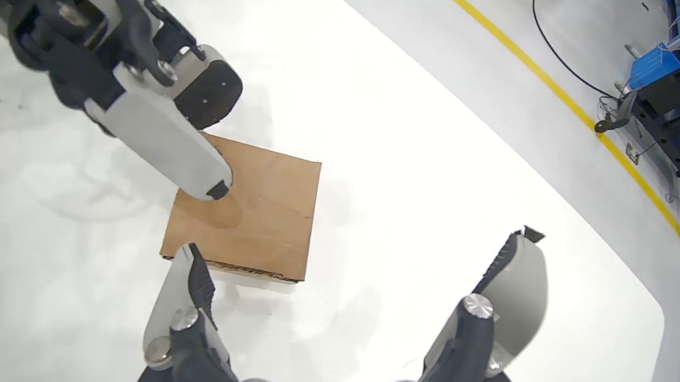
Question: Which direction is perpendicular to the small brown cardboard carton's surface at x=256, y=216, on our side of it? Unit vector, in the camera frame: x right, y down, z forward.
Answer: (0.22, -0.33, -0.92)

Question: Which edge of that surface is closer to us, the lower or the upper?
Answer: lower

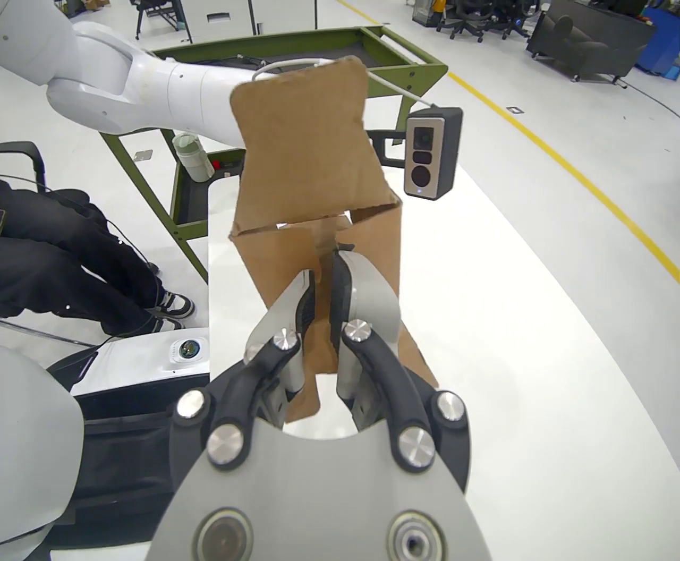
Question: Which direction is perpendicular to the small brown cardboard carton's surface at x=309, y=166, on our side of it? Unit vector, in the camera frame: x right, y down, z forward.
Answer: (0.21, 0.59, -0.78)

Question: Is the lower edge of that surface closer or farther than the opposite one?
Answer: farther

